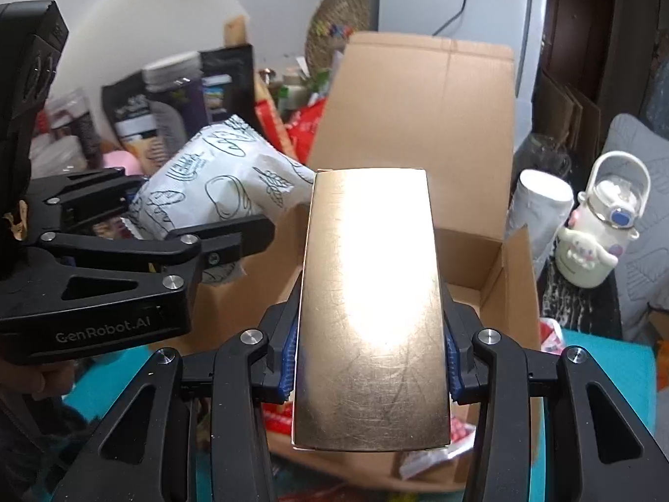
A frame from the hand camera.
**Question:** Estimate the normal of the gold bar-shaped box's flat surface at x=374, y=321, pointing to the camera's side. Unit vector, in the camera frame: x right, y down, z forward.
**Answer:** (-0.11, -0.45, -0.88)

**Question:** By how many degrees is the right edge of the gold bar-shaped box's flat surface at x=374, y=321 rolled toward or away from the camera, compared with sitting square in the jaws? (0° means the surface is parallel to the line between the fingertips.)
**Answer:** 1° toward

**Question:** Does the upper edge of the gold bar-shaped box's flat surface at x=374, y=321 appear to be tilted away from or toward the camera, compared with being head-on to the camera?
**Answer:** Away

